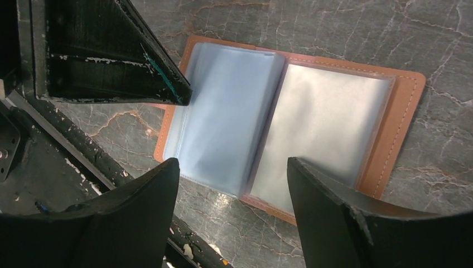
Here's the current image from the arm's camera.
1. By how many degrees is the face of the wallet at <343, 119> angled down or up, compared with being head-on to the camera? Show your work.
Normal (right, down, forward): x=-0.34, y=-0.02, z=-0.94
Result: Up by 4 degrees
